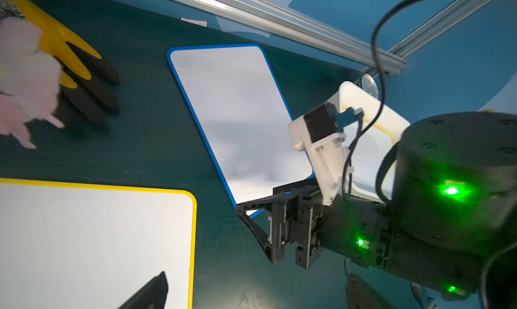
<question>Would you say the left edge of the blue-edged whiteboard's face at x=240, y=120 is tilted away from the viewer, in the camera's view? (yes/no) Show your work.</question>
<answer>Normal (right, down, forward): [0.48, -0.26, -0.84]
Result: no</answer>
